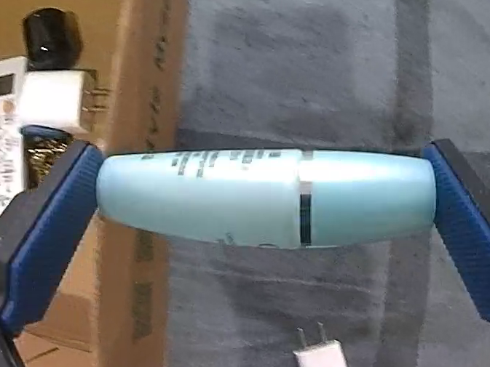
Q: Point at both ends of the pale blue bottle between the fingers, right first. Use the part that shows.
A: column 436, row 198 and column 95, row 184
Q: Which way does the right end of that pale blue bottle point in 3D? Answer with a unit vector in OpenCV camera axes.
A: [0.99, 0.05, -0.15]
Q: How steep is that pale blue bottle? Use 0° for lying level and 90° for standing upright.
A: 3 degrees.
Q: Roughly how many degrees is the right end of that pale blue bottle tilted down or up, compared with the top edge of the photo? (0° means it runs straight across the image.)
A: Down by 2 degrees.
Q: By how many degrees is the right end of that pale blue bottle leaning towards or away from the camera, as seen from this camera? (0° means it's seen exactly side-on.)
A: Towards by 7 degrees.
